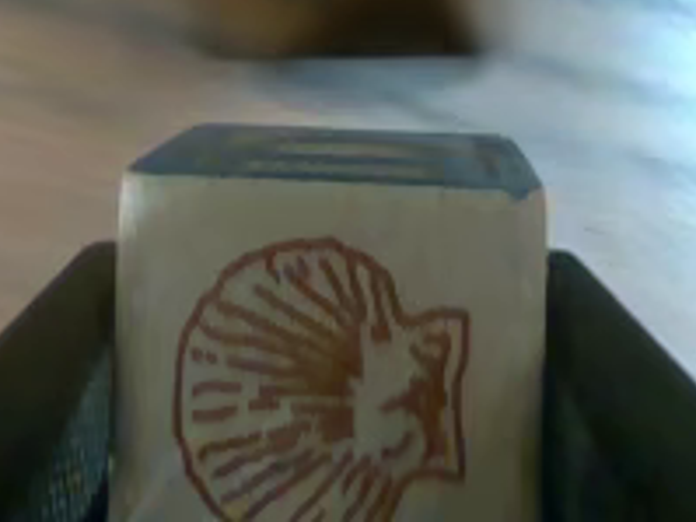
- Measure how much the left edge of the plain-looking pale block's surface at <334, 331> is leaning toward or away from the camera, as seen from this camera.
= 2° away
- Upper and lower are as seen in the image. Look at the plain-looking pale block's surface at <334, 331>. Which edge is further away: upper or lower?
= lower
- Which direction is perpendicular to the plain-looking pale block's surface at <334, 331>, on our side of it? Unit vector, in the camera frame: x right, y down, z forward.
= x=-0.02, y=0.30, z=-0.96
